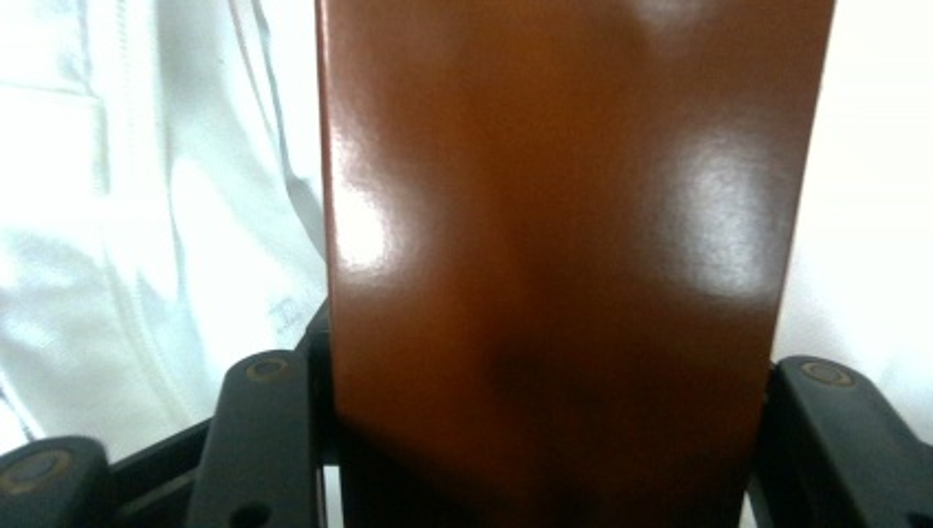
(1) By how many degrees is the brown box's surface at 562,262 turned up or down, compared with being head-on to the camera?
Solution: 13 degrees down
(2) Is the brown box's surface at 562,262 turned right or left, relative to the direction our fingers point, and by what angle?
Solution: 3 degrees left
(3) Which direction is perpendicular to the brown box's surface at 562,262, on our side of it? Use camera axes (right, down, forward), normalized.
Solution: x=-0.05, y=0.22, z=-0.97
